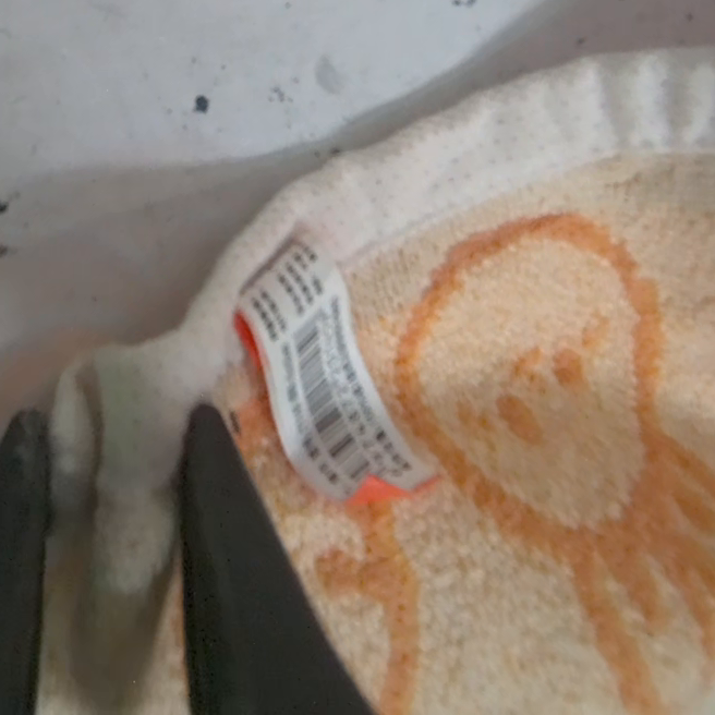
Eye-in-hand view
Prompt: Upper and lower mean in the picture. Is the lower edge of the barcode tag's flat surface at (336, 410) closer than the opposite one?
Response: No

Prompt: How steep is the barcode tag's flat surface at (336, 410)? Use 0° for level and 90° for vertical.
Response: 9°

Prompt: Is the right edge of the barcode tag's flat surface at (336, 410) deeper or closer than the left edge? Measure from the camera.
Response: Deeper

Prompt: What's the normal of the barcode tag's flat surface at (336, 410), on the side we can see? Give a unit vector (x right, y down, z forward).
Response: (0.54, 0.27, -0.80)

